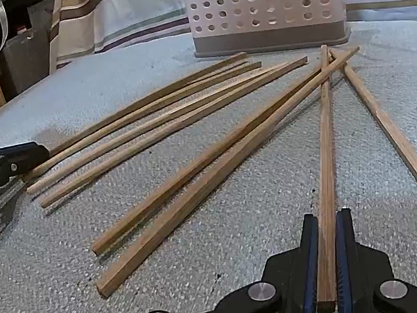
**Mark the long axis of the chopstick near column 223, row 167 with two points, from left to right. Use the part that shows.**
column 99, row 293 and column 356, row 46

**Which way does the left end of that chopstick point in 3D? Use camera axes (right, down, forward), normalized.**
x=-0.65, y=0.56, z=-0.51

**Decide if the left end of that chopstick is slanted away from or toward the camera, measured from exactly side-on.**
Toward

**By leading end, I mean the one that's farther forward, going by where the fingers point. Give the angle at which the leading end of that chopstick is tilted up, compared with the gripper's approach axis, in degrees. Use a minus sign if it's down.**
22

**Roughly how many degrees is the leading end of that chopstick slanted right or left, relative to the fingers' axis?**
Right by 27°

